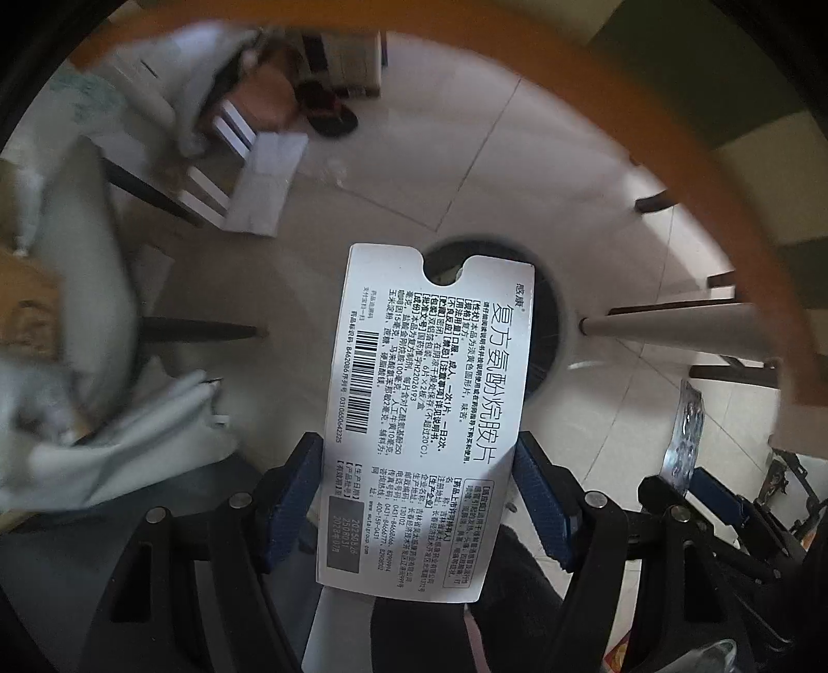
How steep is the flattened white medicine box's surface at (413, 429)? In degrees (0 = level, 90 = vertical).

8°.

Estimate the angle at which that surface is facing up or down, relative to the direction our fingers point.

Up by 18°.

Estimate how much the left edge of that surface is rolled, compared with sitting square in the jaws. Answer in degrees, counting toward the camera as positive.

-2

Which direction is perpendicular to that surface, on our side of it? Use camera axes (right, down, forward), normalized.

(-0.04, -0.08, -1.00)

